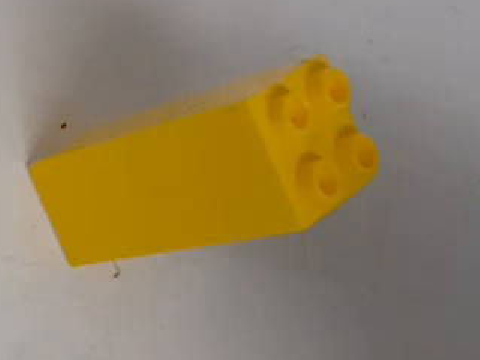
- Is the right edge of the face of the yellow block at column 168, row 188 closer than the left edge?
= Yes.
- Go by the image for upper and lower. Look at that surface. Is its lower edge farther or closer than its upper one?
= Farther.
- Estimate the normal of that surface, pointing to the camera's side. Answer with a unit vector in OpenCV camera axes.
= (-0.54, 0.35, -0.77)
